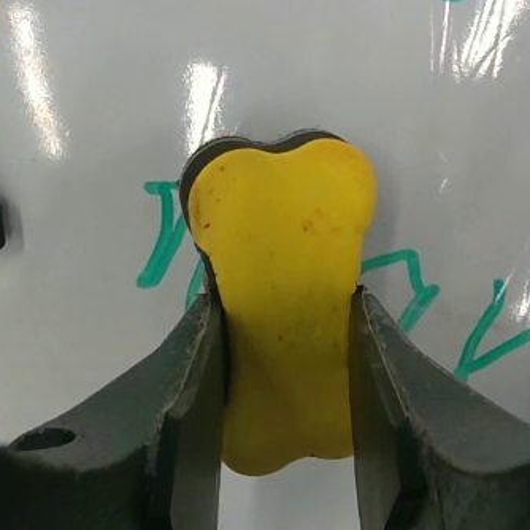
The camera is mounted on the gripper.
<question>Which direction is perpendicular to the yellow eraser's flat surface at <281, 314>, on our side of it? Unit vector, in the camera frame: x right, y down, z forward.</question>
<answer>x=0.16, y=0.25, z=-0.95</answer>
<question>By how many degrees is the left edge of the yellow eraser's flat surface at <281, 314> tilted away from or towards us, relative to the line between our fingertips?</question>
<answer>Towards us by 12°.</answer>
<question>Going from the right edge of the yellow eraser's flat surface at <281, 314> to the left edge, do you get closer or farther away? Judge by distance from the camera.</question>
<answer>Closer.</answer>
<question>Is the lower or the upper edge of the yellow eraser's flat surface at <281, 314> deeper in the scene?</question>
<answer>The lower edge.</answer>
